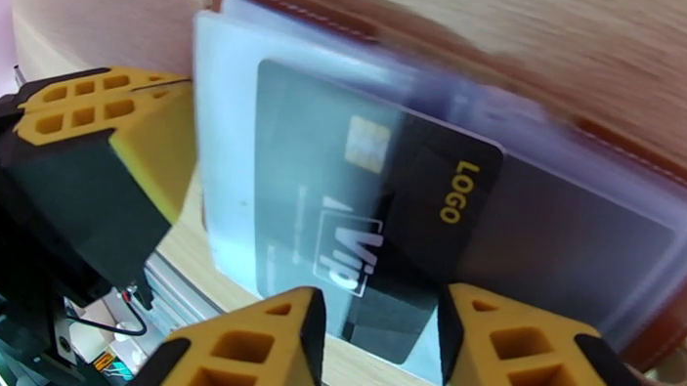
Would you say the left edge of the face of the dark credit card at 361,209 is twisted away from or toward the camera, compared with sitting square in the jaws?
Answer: away from the camera
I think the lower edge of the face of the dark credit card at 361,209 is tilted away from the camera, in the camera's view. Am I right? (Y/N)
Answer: Y
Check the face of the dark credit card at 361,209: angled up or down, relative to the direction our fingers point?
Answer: up
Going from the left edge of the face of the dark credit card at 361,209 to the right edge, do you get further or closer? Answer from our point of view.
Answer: closer
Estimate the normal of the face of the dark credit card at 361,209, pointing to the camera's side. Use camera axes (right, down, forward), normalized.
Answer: (-0.48, 0.48, -0.74)
